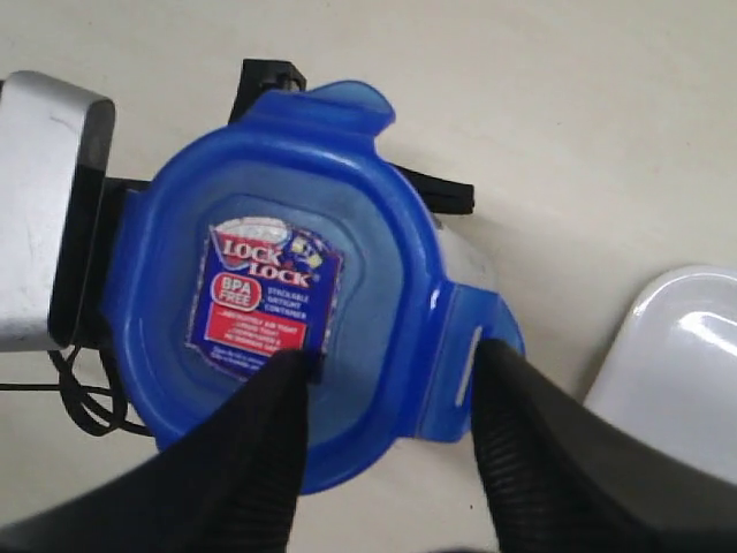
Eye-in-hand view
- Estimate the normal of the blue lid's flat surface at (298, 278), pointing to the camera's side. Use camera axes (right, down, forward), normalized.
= [-0.28, 0.05, -0.96]
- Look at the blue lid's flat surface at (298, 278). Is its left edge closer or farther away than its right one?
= farther away
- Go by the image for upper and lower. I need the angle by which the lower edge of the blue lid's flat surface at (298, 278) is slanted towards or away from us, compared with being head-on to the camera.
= away by 3 degrees
